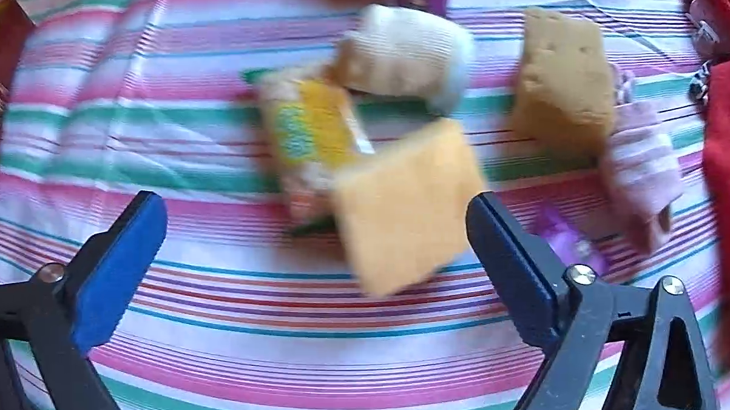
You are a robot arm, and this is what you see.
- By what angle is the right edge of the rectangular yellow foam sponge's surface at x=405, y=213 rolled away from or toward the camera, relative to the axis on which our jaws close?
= 1 degree away
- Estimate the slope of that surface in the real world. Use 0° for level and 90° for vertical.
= 24 degrees
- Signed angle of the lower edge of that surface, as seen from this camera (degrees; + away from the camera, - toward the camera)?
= 8
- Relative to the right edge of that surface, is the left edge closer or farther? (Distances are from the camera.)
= closer
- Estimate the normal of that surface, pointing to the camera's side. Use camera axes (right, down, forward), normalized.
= x=0.15, y=0.11, z=-0.98
